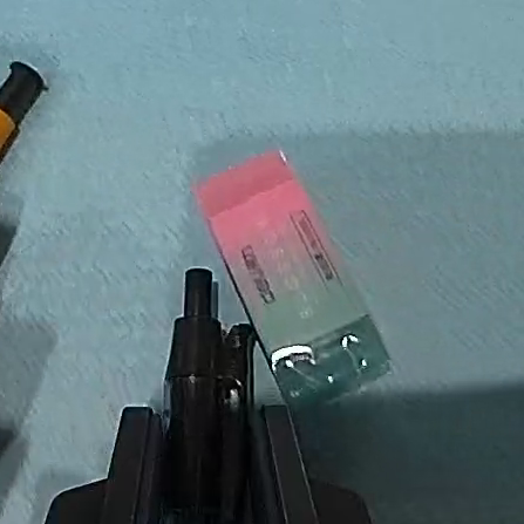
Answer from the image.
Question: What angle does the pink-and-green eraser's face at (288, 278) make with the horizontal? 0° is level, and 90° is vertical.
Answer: 2°

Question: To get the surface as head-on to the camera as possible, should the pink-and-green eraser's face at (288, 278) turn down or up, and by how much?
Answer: turn it 19° down

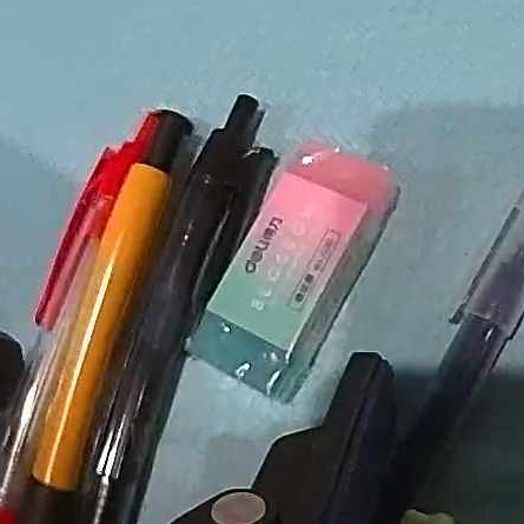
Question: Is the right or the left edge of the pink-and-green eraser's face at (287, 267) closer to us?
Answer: right

